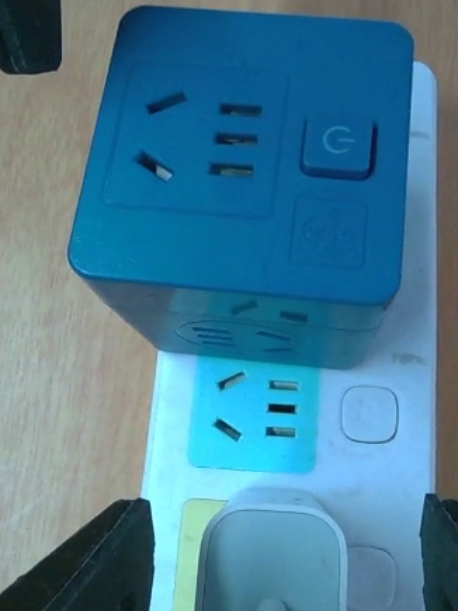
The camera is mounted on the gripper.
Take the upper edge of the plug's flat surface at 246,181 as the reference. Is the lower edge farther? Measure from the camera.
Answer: No.
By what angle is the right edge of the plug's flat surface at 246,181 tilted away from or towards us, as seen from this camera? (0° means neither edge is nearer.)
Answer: Towards by 5 deg.
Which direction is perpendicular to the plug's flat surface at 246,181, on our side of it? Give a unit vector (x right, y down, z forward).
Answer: [-0.11, -0.29, -0.95]
